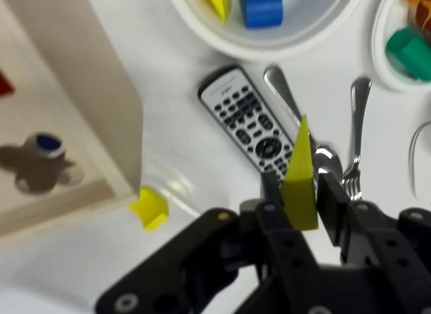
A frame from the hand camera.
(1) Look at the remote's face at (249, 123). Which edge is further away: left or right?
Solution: Right
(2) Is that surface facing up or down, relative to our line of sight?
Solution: Down
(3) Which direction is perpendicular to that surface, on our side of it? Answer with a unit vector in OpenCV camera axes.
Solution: x=0.16, y=0.54, z=-0.83
